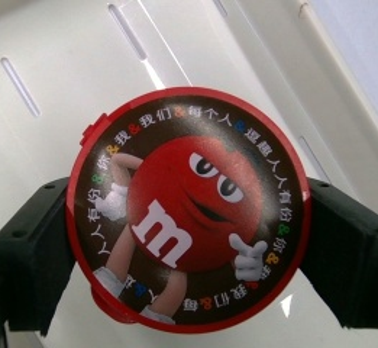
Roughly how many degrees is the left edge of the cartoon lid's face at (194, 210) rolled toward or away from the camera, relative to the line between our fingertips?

Away by 1 degree.

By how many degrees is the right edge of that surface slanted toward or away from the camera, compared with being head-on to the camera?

Away by 7 degrees.

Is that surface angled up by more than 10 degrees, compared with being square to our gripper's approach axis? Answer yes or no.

Yes.

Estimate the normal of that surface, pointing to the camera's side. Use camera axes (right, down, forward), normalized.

[0.10, -0.03, -0.99]

